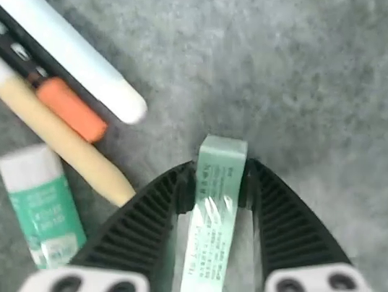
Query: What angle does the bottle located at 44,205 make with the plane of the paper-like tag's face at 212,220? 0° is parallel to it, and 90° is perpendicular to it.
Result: 4 degrees
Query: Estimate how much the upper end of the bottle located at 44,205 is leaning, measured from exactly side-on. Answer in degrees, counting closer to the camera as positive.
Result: 14
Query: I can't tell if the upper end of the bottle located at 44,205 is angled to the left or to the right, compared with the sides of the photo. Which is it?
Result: to the left
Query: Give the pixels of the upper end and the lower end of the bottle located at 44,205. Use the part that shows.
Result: 27,147 and 62,265
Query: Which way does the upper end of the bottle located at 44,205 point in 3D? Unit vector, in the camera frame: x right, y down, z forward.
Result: (-0.22, -0.96, -0.19)
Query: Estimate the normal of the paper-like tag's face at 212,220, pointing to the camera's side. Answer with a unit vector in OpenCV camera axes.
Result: (-0.18, 0.30, -0.94)
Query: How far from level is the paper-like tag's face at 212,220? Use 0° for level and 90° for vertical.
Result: 4 degrees
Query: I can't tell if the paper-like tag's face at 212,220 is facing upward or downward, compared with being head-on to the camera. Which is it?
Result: downward
